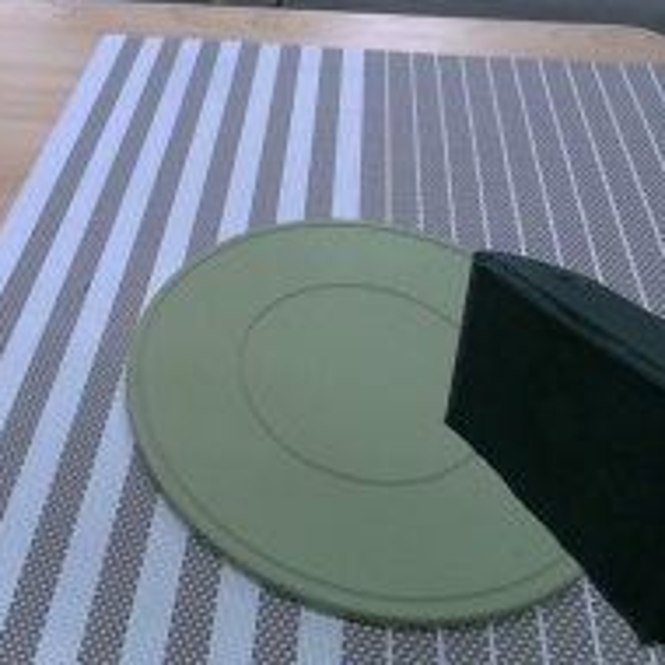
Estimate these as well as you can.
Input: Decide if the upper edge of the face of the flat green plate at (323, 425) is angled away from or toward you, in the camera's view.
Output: Away
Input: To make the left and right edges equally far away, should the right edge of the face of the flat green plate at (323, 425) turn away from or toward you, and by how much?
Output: Turn it 10 degrees toward me
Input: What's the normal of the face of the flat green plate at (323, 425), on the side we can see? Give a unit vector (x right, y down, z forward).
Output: [0.14, -0.65, -0.75]
